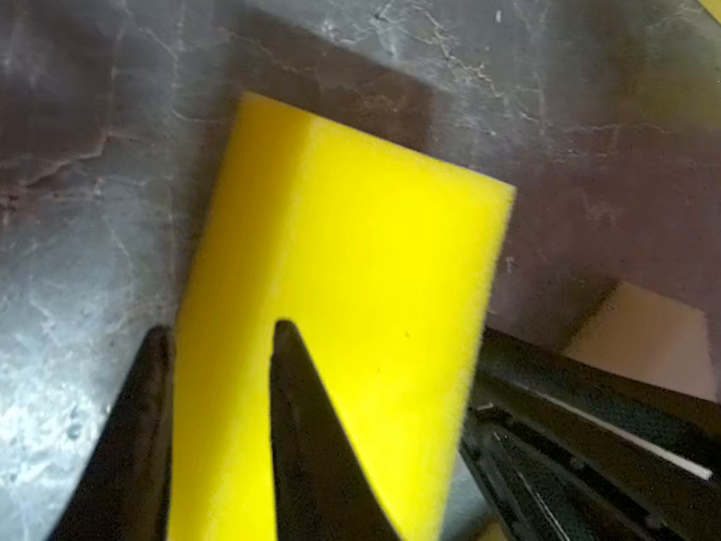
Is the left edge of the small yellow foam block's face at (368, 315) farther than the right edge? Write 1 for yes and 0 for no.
0
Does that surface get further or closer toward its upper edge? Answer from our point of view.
Closer.
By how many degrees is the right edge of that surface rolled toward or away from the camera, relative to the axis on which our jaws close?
27° away from the camera.
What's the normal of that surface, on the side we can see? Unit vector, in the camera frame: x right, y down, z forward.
x=0.64, y=0.34, z=-0.69
